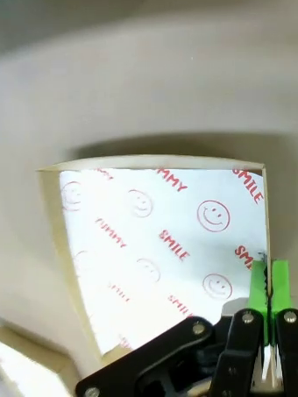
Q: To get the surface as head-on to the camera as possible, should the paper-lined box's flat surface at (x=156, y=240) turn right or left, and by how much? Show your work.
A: Normal (right, down, forward): x=-0.50, y=0.28, z=-0.82
Result: Turn it 31° right.
